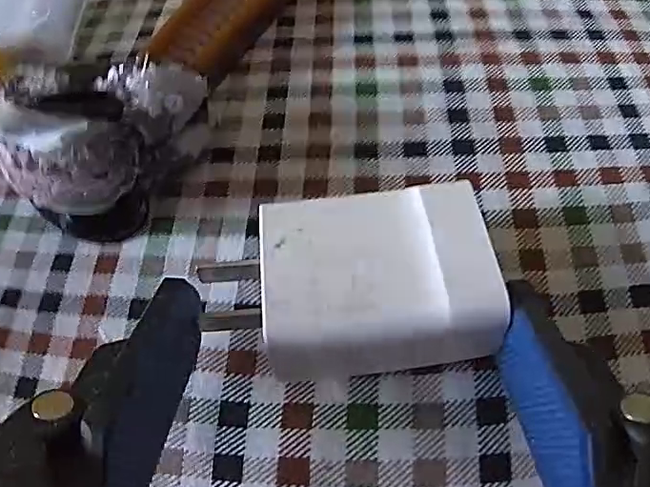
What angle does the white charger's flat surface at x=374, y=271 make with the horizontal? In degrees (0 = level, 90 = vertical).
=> 3 deg
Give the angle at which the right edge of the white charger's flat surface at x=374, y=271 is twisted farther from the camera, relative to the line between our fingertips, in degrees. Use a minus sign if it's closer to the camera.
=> -2
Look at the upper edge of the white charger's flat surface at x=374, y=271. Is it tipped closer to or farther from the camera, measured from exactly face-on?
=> farther
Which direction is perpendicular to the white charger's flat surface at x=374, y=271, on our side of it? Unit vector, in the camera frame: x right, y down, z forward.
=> (-0.06, -0.53, -0.85)
